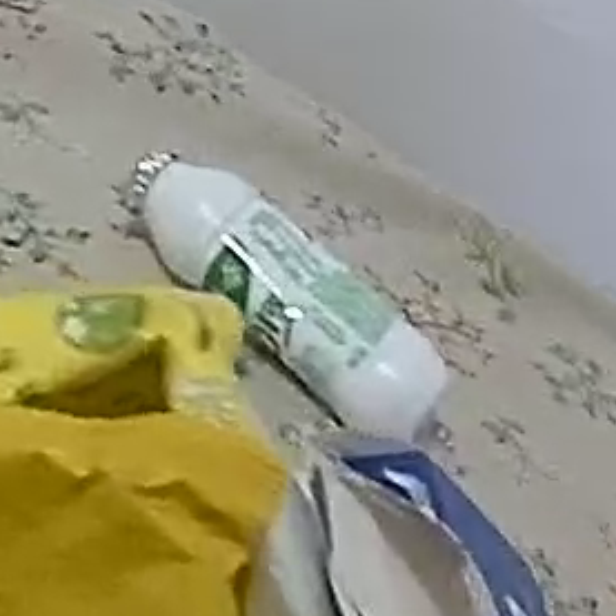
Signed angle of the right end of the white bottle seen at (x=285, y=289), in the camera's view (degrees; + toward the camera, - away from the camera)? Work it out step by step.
Ends: right (x=428, y=416); left (x=135, y=168)
Axis, left to right (right, down, forward): (0.78, 0.62, -0.11)
Result: 8

